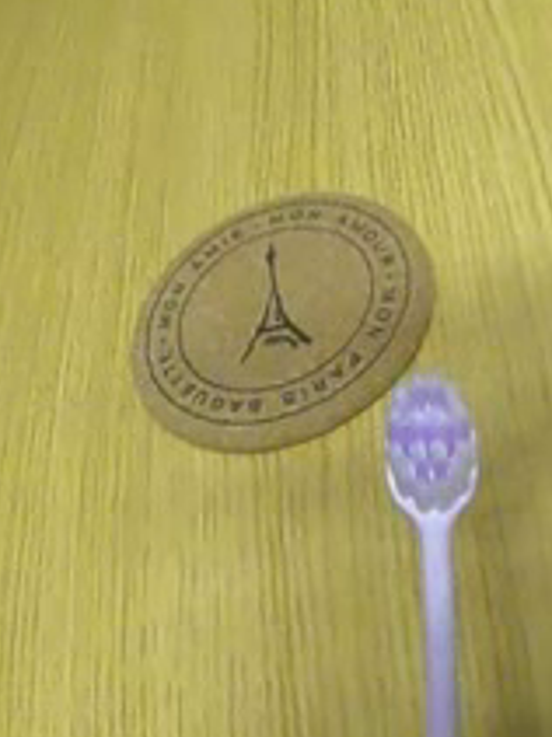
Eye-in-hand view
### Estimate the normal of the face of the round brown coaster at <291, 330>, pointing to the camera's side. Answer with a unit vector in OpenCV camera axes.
[-0.36, -0.54, -0.76]

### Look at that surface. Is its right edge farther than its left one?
No

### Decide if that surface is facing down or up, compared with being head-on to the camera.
Up

